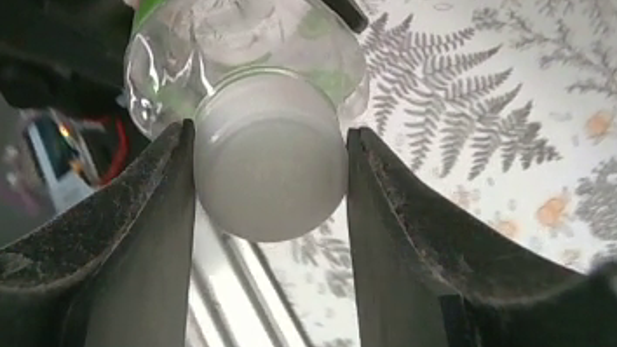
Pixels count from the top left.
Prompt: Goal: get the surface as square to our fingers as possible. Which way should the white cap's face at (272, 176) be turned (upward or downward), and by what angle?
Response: Turn it 30° down

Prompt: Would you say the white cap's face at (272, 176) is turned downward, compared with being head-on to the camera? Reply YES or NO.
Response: YES

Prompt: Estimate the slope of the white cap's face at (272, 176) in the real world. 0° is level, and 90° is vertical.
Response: 56°

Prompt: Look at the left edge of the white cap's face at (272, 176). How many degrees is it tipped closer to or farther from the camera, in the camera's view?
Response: 9° closer

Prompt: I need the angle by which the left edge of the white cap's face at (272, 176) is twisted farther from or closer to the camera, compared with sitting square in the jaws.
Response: 9° closer

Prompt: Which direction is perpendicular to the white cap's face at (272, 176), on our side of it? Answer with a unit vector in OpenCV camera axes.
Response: x=0.18, y=0.50, z=-0.85

